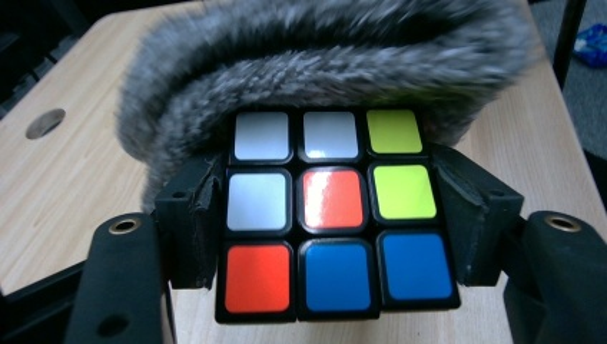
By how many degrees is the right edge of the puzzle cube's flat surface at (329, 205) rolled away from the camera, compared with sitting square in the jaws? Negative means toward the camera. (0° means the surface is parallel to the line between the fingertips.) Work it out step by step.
Normal (right, down, forward): (0.02, -0.41, -0.91)
Line between the fingertips: (1.00, 0.00, 0.00)
Result: 1
